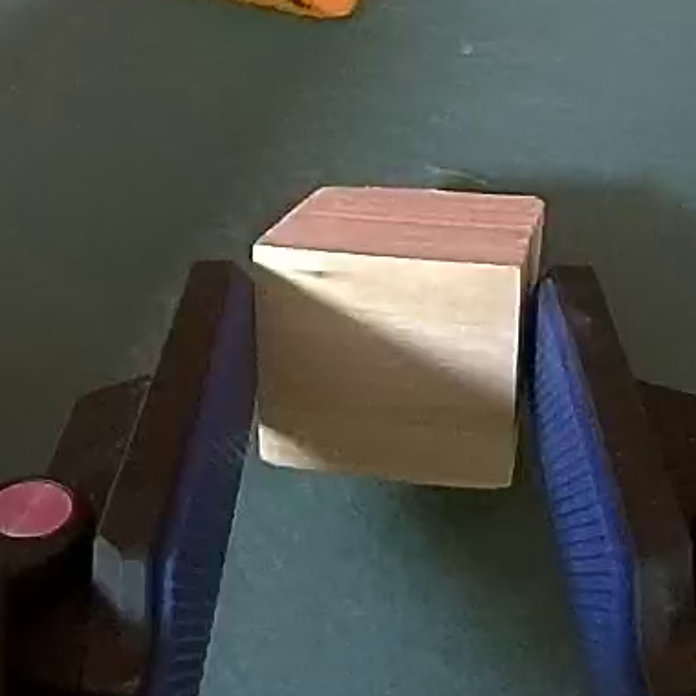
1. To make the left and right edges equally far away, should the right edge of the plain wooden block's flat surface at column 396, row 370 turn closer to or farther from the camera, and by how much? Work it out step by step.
Normal (right, down, forward): [-0.19, 0.43, -0.88]
Result: Turn it 10 deg farther from the camera
